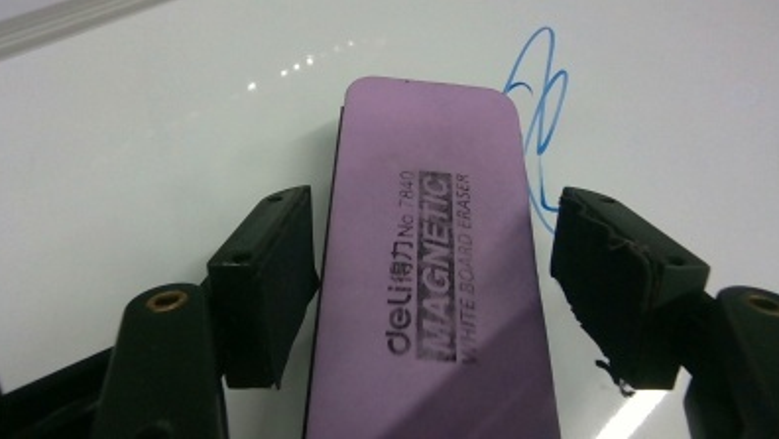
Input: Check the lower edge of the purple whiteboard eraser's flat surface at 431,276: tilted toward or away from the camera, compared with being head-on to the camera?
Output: Toward.
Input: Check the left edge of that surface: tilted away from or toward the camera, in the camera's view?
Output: Toward.
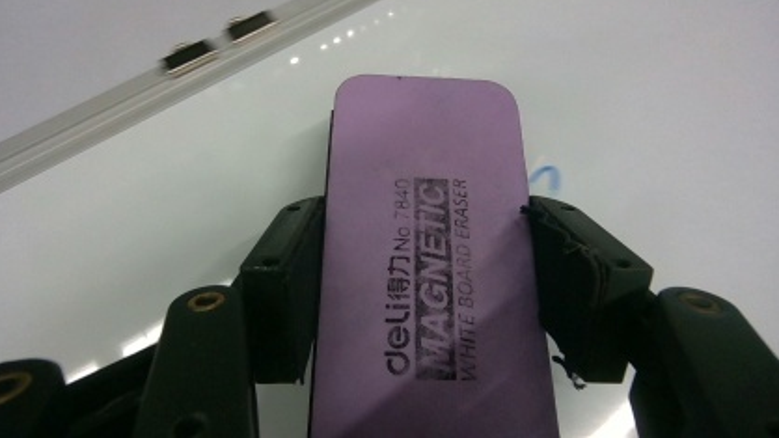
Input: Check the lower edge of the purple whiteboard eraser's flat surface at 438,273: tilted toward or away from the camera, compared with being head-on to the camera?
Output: Toward.
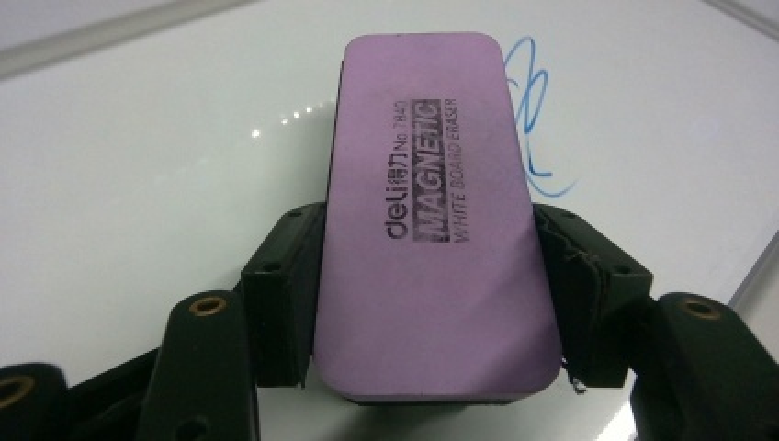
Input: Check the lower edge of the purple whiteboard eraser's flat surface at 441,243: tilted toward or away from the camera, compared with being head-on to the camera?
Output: Toward.
